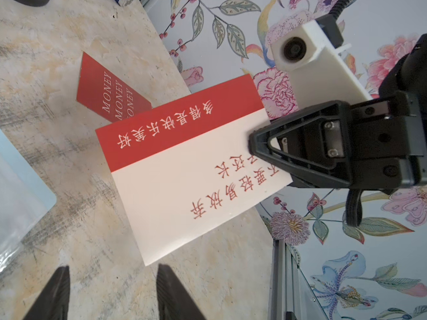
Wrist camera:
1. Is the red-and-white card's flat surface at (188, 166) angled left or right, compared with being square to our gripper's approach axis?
Right.
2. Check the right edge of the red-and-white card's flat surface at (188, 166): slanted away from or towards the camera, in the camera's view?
Away.
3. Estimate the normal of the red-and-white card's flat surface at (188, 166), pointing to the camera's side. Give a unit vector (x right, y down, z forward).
x=0.61, y=-0.12, z=-0.78
